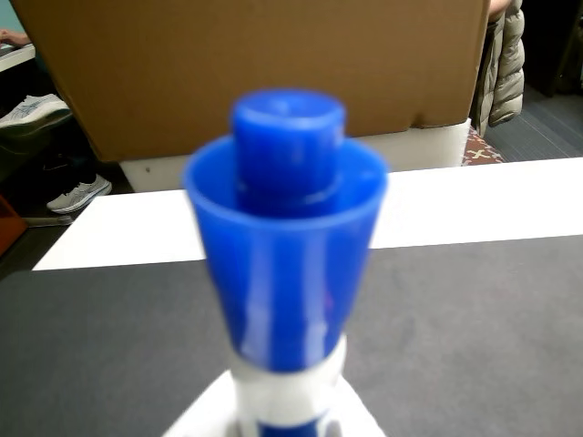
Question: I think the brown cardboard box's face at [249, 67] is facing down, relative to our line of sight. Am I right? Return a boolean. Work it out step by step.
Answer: Normal (right, down, forward): x=-0.01, y=0.65, z=-0.76
Result: True

